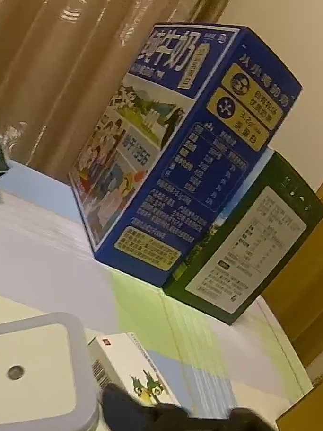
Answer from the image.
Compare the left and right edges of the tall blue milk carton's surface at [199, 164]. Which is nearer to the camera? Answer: Left.
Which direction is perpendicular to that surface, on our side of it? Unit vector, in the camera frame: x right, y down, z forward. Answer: [0.33, 0.47, -0.82]
